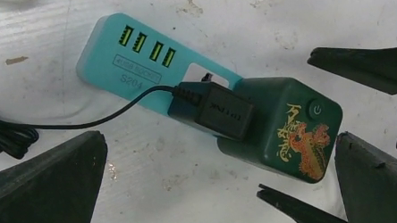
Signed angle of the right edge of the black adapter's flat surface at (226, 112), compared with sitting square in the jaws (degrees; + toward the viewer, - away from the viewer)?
-29
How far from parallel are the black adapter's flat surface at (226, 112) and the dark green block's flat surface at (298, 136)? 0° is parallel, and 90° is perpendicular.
2°.
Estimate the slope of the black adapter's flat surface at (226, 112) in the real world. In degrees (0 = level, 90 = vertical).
4°.
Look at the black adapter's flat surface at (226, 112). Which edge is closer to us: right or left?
Left.
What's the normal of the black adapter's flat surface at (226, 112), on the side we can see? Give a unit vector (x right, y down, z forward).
x=0.39, y=0.07, z=-0.92
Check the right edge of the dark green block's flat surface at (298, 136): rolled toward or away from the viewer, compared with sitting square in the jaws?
Away.
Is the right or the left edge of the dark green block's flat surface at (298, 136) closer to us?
Left.
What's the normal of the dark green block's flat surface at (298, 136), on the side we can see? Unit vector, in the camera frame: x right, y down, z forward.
x=0.43, y=0.06, z=-0.90
